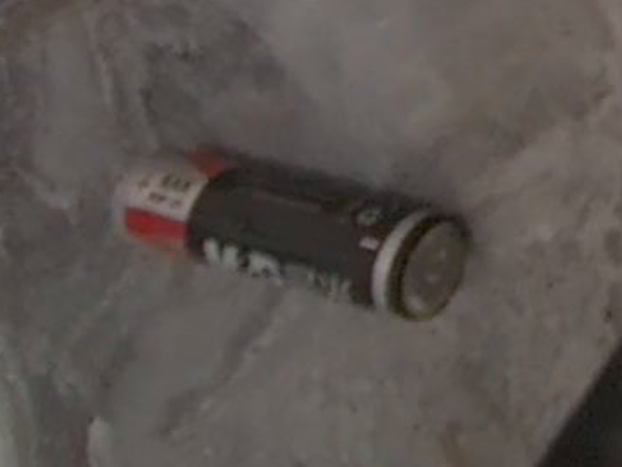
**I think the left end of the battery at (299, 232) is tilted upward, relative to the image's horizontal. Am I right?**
Yes

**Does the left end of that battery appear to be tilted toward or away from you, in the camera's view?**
Away

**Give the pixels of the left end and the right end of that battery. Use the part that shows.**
(121, 182) and (461, 278)

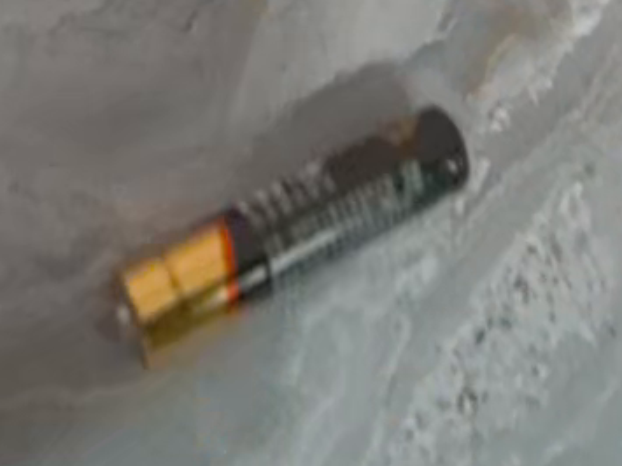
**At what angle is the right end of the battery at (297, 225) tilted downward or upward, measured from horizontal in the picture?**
28 deg up

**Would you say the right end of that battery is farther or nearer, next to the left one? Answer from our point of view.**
Farther

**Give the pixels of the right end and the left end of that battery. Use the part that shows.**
(462, 137) and (122, 319)

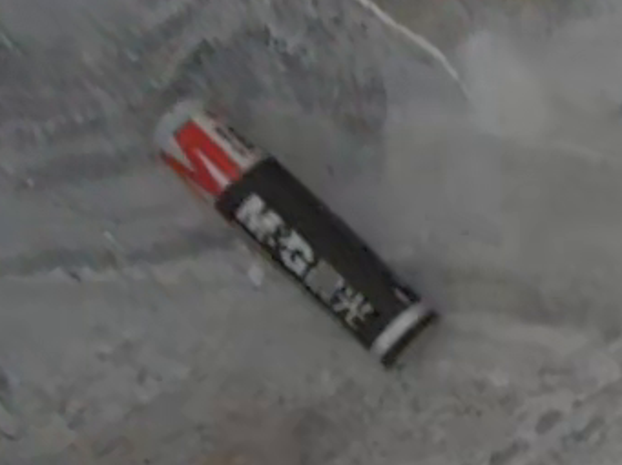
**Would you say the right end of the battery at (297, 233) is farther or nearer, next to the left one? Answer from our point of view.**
Nearer

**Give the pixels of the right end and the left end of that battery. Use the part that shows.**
(413, 343) and (171, 112)

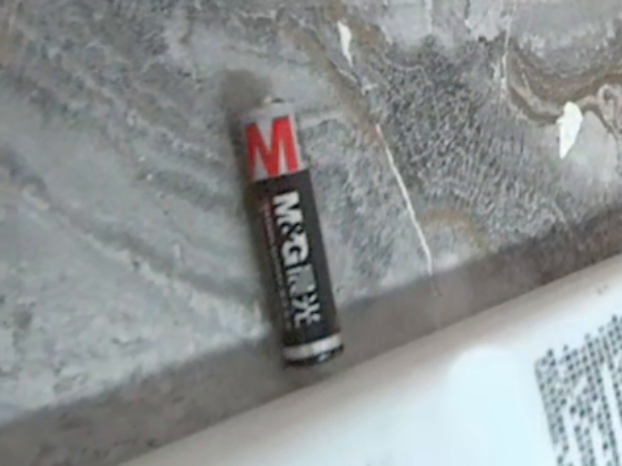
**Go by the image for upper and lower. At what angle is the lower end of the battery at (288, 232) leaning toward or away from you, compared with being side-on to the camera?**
4 deg toward

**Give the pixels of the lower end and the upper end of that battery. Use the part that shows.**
(315, 364) and (262, 104)

